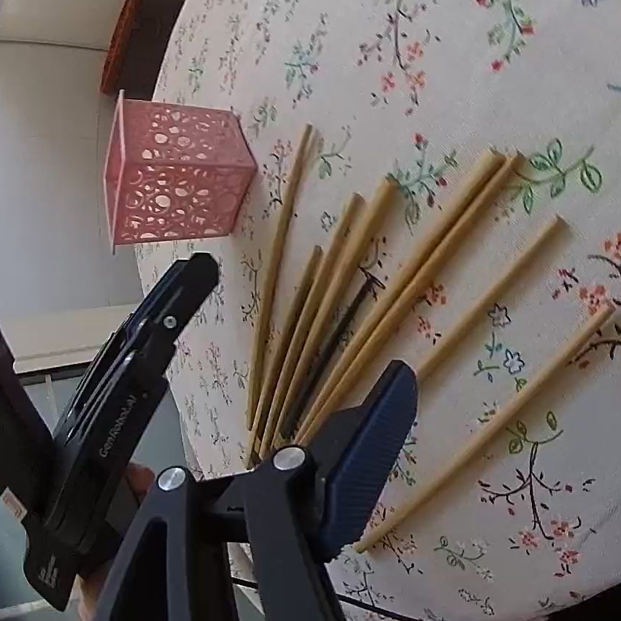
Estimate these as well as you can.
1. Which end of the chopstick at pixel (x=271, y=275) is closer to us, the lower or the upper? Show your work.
Ends: lower (x=252, y=429); upper (x=312, y=125)
Axis, upper to lower (right, down, forward): (-0.21, 0.83, 0.52)
Result: The upper end.
